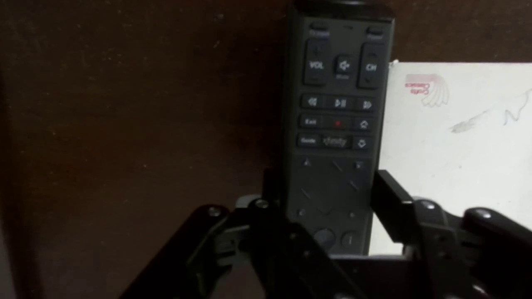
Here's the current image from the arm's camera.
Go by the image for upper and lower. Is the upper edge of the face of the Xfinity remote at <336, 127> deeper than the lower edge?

no

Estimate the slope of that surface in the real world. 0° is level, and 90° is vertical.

3°

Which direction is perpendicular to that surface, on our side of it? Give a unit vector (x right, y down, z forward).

x=0.03, y=0.24, z=-0.97

